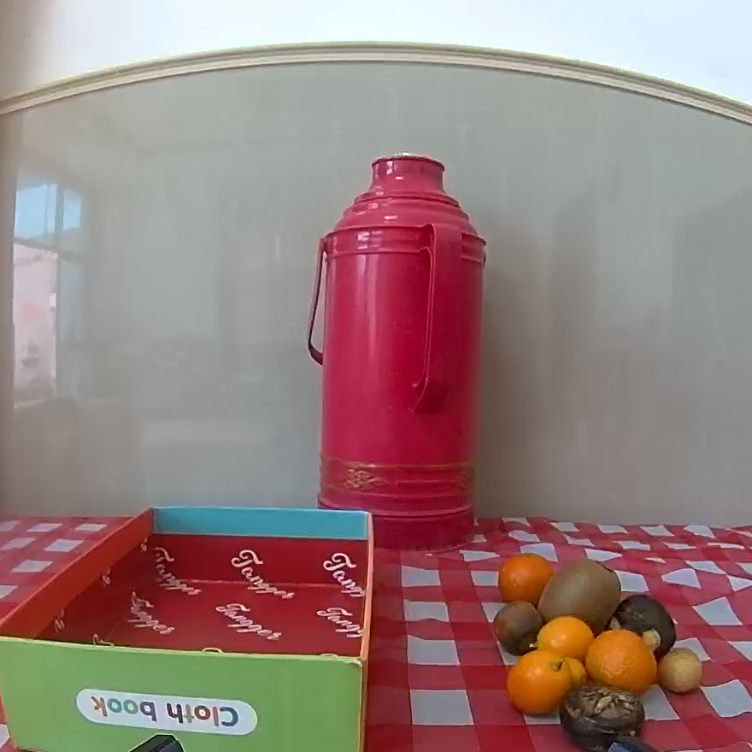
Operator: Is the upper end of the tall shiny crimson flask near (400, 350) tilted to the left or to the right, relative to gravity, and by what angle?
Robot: left by 1 deg
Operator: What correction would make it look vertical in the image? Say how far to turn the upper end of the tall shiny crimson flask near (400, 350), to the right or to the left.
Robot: turn it left by 1 deg
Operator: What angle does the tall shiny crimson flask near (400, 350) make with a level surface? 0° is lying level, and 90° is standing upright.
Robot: 89 deg
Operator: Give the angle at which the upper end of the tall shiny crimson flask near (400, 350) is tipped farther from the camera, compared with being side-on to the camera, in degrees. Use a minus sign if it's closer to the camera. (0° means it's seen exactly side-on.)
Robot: 0
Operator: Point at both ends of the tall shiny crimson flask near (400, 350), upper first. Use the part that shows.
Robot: (403, 155) and (397, 549)
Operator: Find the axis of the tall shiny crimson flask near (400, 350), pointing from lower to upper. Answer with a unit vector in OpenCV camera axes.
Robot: x=0.01, y=-1.00, z=-0.04
